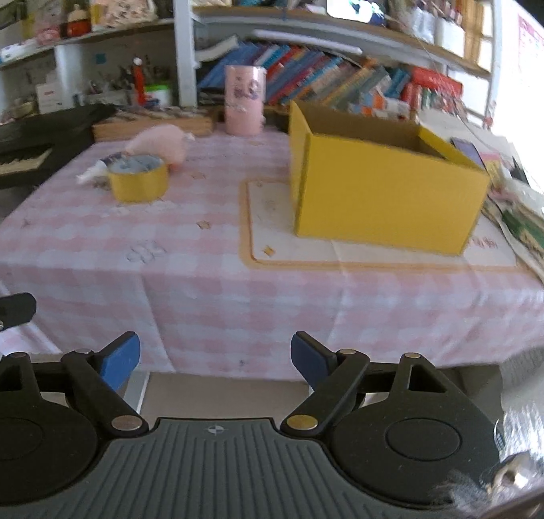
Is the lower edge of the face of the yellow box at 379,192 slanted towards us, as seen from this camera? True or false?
false
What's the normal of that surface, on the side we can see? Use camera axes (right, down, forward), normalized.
x=-0.02, y=0.64, z=-0.77
